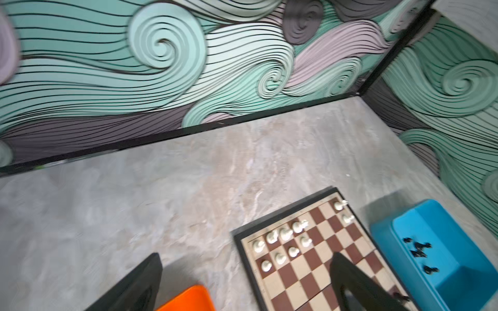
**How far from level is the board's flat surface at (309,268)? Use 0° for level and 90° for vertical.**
1°

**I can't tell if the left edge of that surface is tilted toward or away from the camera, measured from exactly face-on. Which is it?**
Toward

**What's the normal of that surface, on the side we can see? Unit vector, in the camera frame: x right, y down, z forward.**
x=0.21, y=-0.56, z=-0.80

